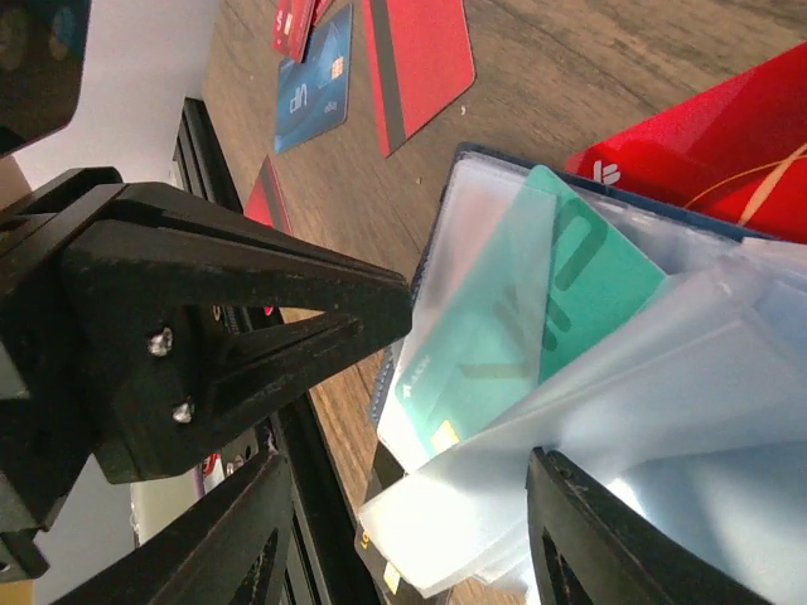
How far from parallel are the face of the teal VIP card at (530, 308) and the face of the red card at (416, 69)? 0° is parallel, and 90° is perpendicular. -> 4 degrees.
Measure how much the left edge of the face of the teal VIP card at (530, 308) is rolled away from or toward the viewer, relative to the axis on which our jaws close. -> Away by 56 degrees.
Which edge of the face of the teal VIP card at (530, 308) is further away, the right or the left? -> Left.
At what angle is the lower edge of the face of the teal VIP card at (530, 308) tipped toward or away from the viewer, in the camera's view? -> Toward by 5 degrees.
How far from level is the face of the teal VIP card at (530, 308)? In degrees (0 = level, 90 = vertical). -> 4 degrees.
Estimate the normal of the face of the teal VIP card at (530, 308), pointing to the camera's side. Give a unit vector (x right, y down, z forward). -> x=-0.83, y=-0.08, z=-0.55
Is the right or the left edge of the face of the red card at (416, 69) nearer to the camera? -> Right.
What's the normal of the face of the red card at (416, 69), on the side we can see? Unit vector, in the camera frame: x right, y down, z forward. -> x=-0.81, y=-0.03, z=-0.59
